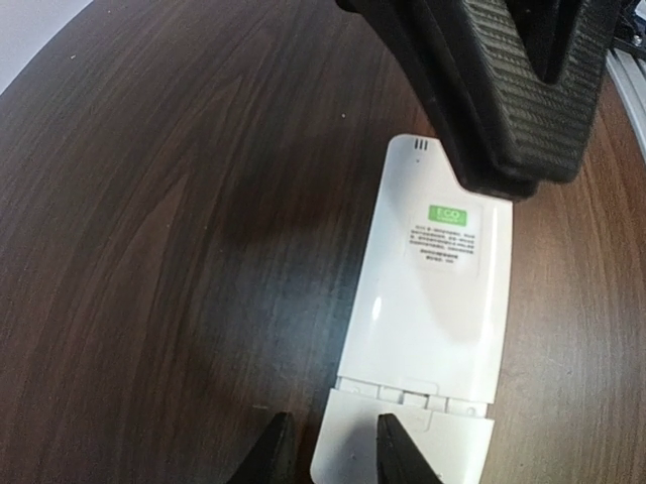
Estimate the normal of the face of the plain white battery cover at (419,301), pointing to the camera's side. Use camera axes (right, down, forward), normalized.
x=-0.10, y=-0.42, z=-0.90
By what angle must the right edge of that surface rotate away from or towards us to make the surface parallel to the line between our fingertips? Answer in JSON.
{"turn": "away", "degrees": 4}
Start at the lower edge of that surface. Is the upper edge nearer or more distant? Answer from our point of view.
More distant
